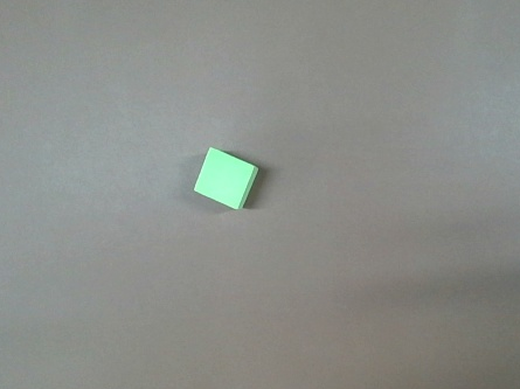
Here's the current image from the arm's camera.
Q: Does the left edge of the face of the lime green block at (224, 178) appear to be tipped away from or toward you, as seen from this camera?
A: Away.
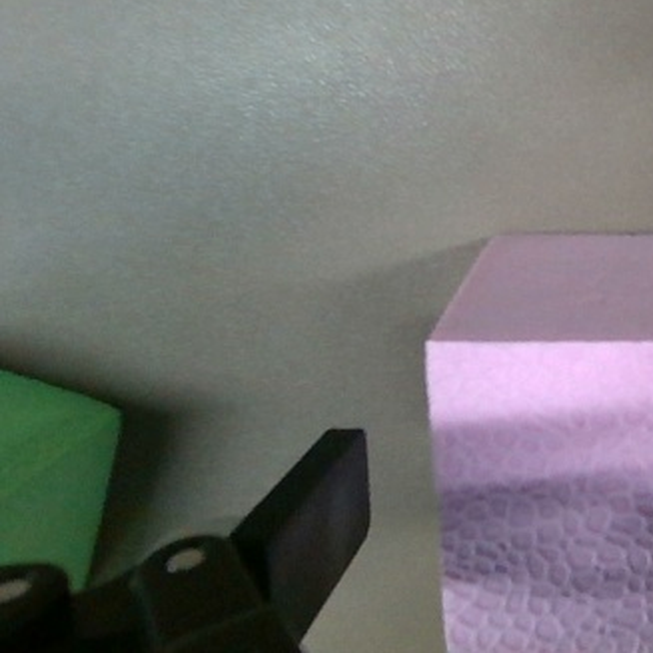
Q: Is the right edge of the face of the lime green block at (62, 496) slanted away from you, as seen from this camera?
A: Yes.
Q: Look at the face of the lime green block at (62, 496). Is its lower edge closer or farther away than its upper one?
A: Farther away.
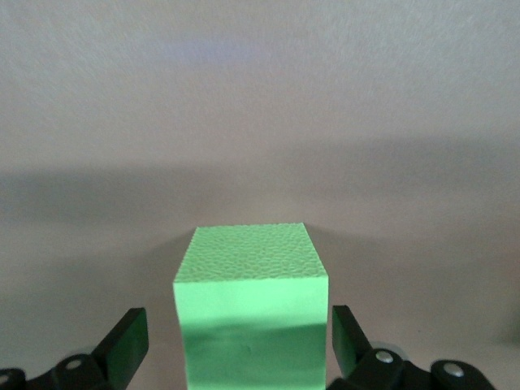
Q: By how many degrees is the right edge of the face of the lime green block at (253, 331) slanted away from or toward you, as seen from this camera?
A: Toward by 2°.
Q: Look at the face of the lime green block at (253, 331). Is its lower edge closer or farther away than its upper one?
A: Farther away.
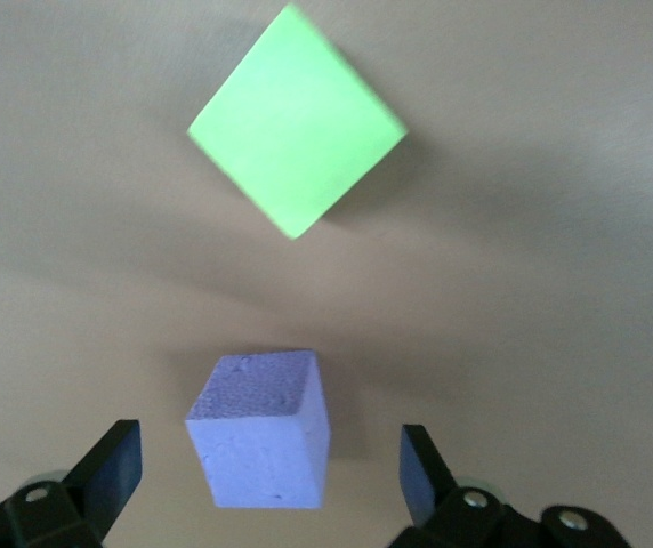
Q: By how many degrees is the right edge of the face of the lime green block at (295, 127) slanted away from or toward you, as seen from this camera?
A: Toward by 8°.
